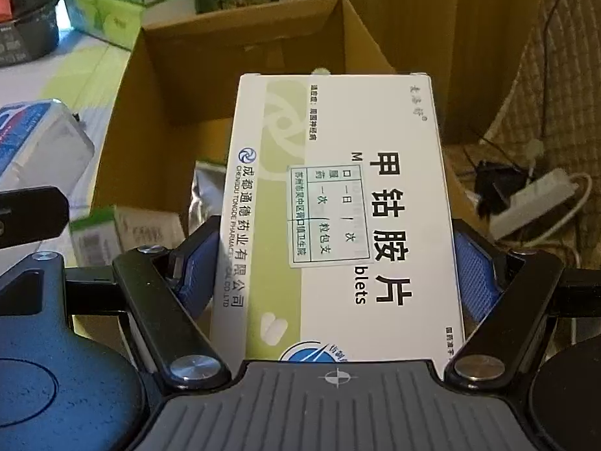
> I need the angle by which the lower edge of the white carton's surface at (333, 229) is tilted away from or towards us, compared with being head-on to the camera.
24° towards
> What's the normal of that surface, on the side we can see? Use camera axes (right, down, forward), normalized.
(-0.05, -0.41, -0.91)
